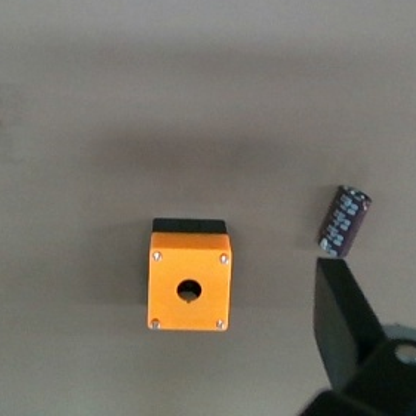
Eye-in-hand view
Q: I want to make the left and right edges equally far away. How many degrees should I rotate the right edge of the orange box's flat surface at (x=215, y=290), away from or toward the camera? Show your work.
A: Normal (right, down, forward): x=0.04, y=0.40, z=-0.91
Result: Turn it toward the camera by 3 deg
